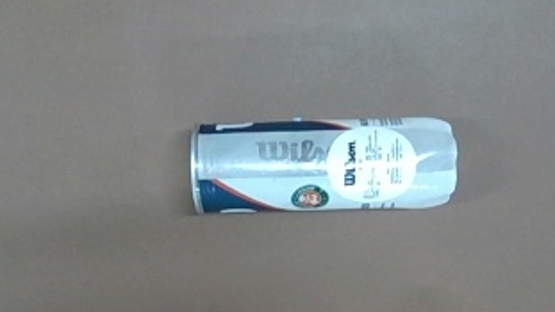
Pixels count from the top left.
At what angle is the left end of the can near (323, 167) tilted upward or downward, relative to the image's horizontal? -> 2° down
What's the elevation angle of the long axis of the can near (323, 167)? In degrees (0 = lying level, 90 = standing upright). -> 1°
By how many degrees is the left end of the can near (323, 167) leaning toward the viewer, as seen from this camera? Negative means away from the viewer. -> 4
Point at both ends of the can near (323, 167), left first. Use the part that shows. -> (192, 171) and (455, 164)
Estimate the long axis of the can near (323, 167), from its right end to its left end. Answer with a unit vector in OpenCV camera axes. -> (-1.00, 0.03, 0.00)
